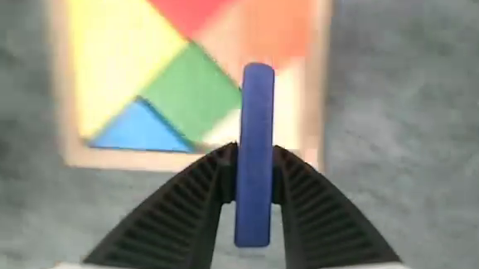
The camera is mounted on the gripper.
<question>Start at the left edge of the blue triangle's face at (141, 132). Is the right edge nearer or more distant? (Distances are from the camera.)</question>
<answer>Nearer</answer>
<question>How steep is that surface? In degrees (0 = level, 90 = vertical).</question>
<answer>1 degree</answer>
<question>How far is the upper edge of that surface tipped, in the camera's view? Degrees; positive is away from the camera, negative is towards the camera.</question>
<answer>-18</answer>
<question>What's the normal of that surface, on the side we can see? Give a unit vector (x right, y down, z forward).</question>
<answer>[-0.11, 0.30, -0.95]</answer>
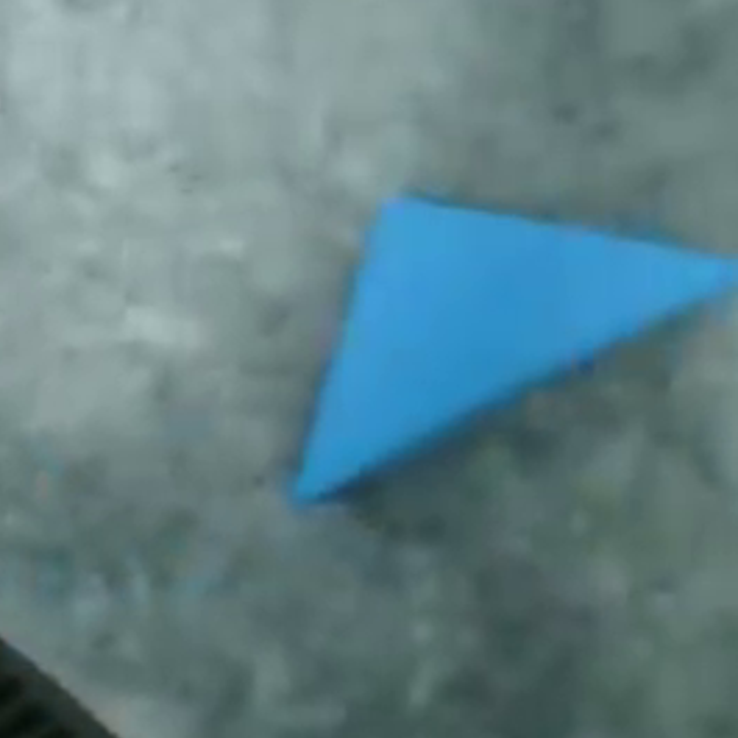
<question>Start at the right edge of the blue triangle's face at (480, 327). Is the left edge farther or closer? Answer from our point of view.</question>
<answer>Closer</answer>
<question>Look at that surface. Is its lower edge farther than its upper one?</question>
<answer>Nope</answer>
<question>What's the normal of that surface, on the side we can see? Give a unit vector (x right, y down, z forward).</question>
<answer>[0.16, -0.13, -0.98]</answer>
